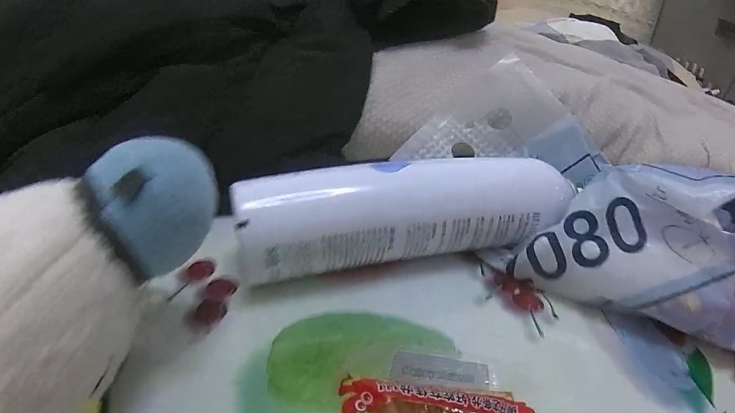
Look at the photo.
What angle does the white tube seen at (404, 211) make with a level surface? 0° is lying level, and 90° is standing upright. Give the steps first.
Ends: right (574, 195); left (235, 243)
Axis, left to right (right, down, forward): (0.96, -0.15, 0.24)
Up: (0.05, -0.86, -0.51)
Result: 3 degrees
